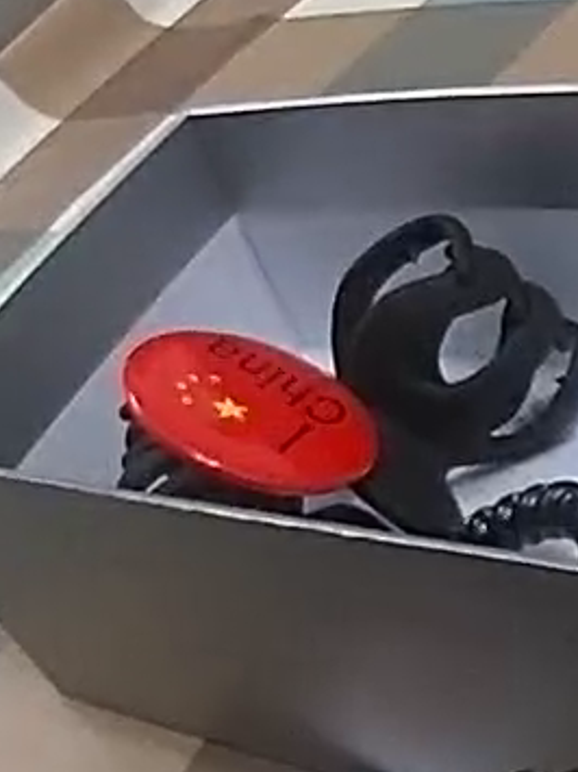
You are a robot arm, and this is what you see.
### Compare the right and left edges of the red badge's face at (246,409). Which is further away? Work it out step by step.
Normal (right, down, forward): [0.30, -0.76, -0.58]
Result: right

